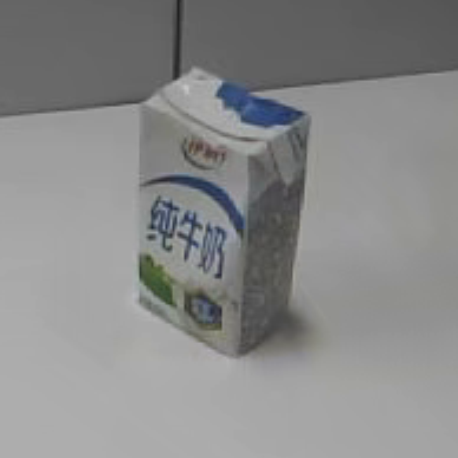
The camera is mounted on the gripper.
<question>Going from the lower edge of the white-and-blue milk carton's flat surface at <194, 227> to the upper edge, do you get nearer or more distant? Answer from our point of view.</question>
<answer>nearer</answer>
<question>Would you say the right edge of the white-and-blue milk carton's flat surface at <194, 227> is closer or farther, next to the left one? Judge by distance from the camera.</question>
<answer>closer</answer>
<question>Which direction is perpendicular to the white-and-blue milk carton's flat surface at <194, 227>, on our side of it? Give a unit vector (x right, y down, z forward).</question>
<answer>x=-0.65, y=0.34, z=-0.68</answer>
